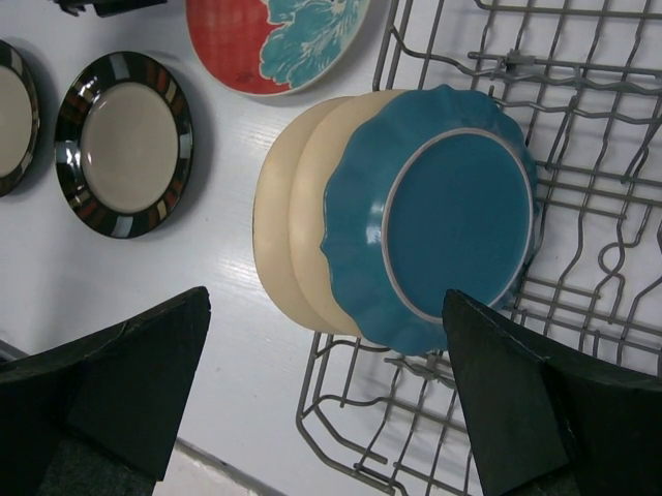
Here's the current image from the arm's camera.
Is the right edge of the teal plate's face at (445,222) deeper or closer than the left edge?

Deeper.

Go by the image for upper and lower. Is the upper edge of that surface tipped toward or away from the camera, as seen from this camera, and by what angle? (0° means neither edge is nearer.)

8 degrees toward the camera.

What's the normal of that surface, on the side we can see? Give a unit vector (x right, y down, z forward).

(0.41, 0.15, -0.90)

